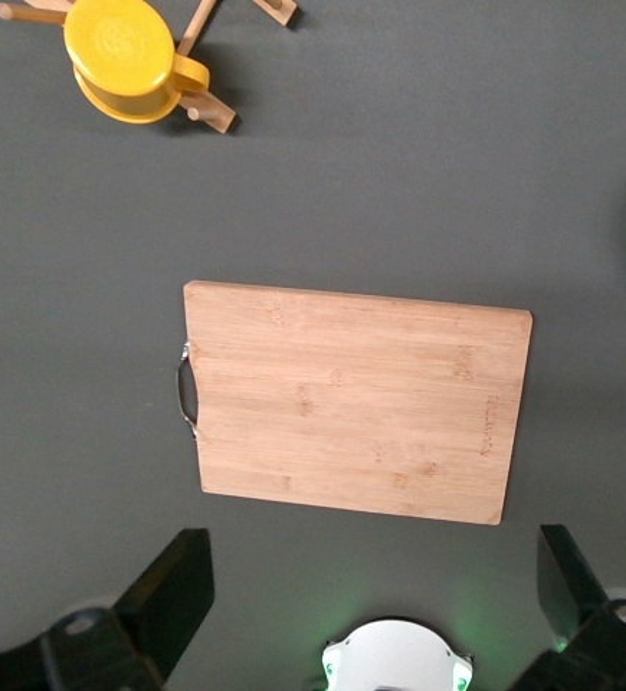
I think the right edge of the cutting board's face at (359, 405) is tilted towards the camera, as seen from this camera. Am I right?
yes
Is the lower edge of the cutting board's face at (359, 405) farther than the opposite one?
yes
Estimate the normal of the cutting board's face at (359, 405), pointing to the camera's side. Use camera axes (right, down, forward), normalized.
x=-0.24, y=0.35, z=-0.90
